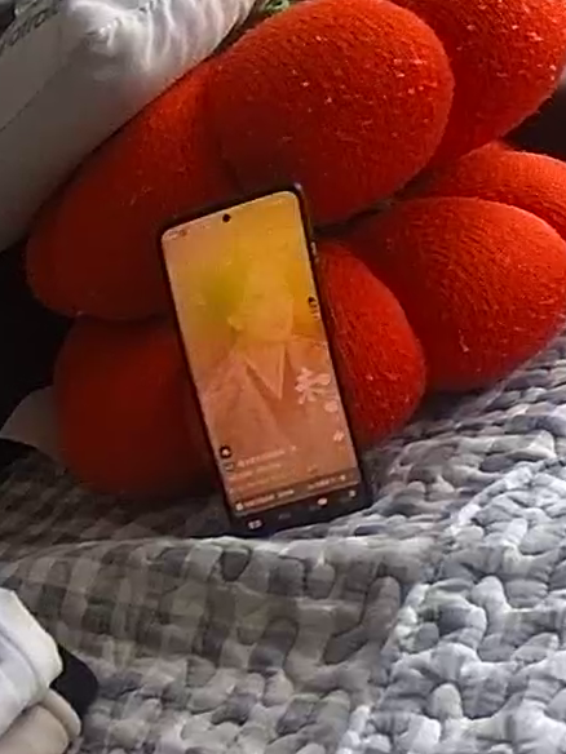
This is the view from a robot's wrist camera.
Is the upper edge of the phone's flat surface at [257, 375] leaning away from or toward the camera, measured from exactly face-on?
toward the camera
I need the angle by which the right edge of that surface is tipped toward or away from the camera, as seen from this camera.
toward the camera by 14 deg
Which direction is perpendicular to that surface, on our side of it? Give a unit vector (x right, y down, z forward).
(-0.21, 0.19, -0.96)
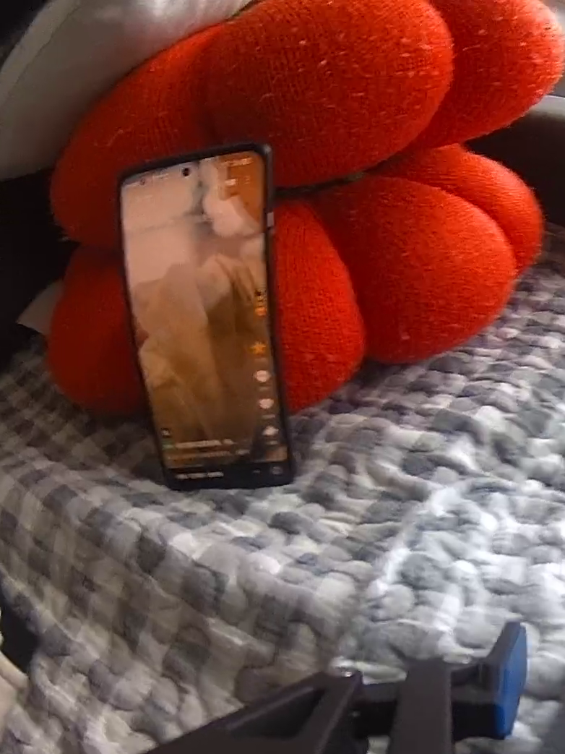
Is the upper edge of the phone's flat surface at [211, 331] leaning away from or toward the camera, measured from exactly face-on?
toward the camera
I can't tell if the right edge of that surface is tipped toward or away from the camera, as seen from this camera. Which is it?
toward the camera
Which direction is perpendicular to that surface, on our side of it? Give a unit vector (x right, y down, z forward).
(-0.19, 0.39, -0.90)
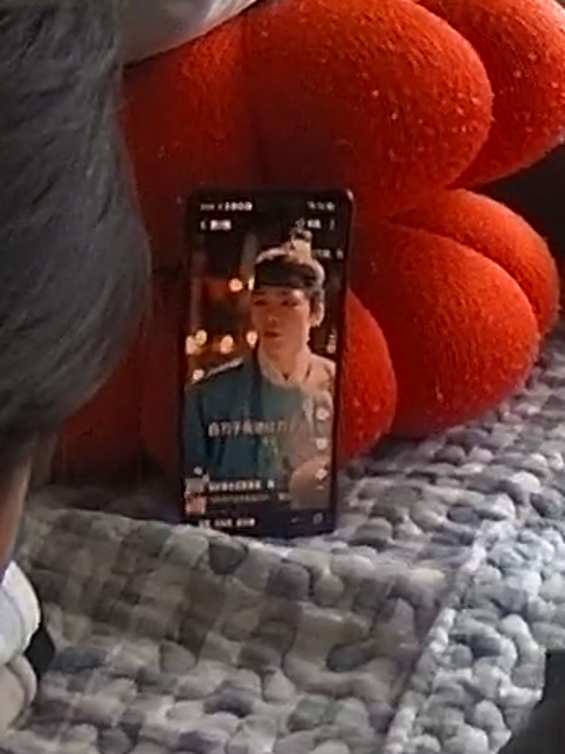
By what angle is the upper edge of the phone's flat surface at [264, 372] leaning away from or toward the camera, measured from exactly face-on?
toward the camera by 10 deg
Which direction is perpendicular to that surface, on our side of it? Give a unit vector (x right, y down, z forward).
(0.07, 0.18, -0.98)
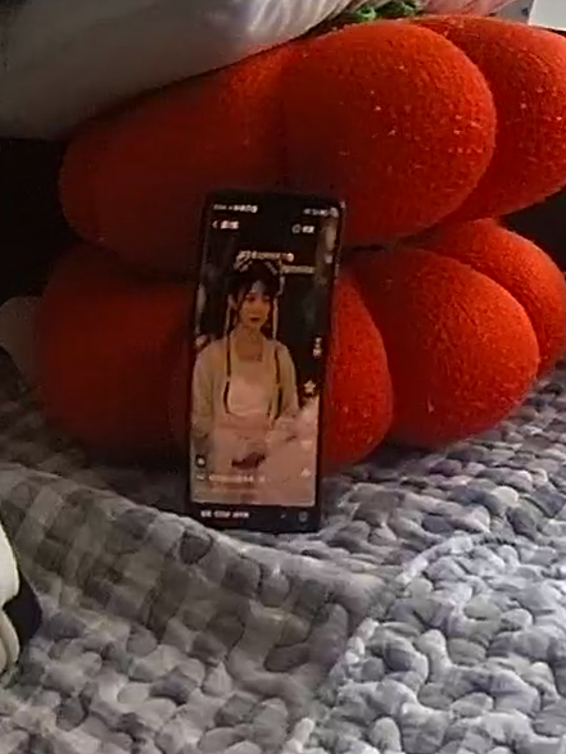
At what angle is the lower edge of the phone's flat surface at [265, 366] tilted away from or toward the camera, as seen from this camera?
away from the camera by 8 deg
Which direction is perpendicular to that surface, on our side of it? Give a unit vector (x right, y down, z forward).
(-0.14, 0.14, -0.98)
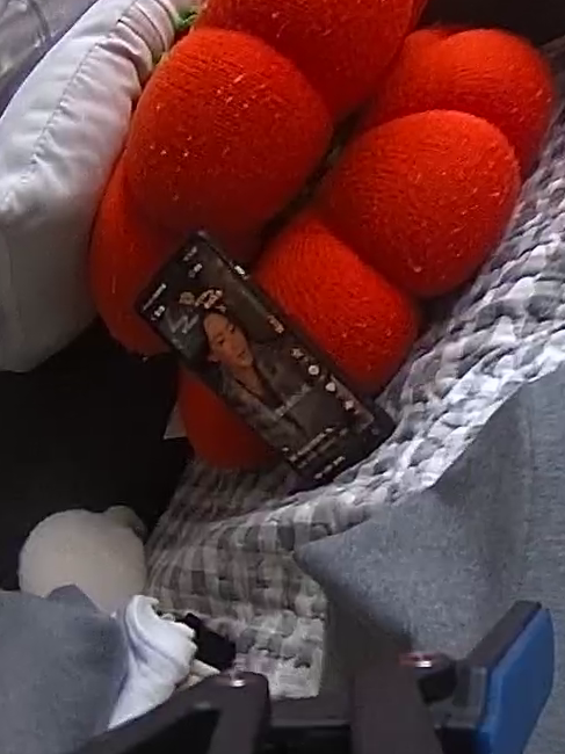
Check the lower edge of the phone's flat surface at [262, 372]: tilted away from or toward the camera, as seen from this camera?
away from the camera
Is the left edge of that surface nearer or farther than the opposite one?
farther
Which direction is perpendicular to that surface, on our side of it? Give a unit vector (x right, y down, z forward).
(-0.37, 0.49, -0.79)
